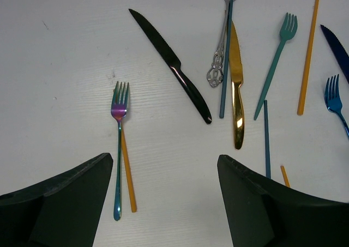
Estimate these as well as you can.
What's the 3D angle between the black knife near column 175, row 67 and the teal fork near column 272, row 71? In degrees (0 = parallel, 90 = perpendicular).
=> 55°
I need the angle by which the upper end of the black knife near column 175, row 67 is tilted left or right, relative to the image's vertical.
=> left by 35°
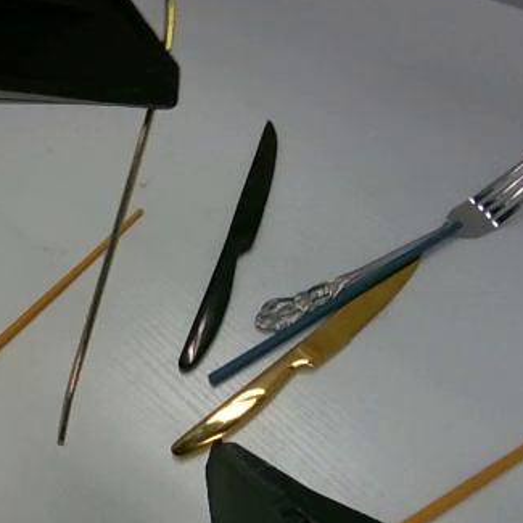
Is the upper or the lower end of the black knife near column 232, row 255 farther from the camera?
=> the upper end
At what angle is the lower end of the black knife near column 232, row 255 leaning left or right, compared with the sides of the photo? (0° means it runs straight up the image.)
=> left by 20°
